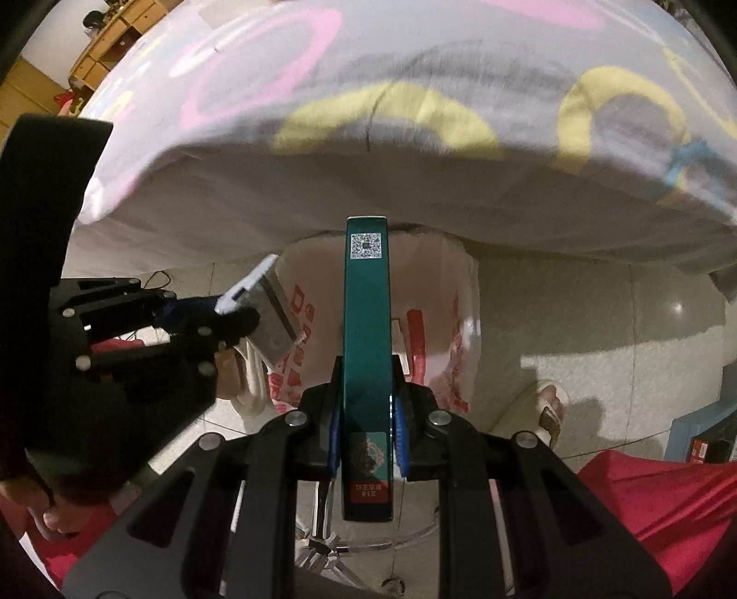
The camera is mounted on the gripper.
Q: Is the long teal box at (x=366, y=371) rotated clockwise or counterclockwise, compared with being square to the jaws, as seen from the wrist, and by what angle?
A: 0 degrees
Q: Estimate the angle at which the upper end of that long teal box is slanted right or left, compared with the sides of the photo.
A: 0 degrees
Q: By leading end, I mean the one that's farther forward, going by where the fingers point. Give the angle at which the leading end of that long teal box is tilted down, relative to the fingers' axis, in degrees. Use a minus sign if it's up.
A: -53
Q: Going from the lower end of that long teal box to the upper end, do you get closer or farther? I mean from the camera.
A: farther
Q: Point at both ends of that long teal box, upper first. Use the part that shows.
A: (x=367, y=216) and (x=366, y=522)
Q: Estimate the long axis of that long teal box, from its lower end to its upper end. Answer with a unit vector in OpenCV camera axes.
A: [0.00, -0.93, 0.37]
